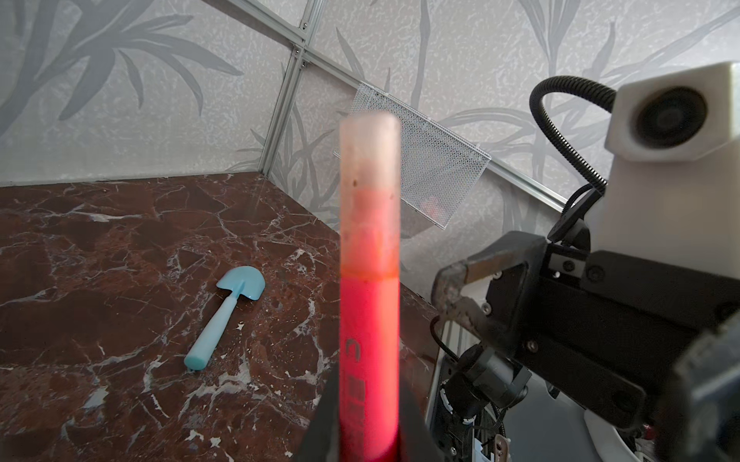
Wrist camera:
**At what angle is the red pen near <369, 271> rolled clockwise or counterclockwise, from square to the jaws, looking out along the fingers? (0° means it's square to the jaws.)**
CW by 1 degree

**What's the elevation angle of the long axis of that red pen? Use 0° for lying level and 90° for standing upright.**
55 degrees

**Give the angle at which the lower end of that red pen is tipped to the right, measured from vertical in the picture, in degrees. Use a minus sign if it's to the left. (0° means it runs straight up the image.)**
-1

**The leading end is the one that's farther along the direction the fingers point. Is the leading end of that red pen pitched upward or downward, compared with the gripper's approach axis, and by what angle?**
Up by 66 degrees

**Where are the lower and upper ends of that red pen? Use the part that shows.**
<367, 461> and <371, 112>

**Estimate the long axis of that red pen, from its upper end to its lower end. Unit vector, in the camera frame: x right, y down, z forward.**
[-0.01, 1.00, 0.05]

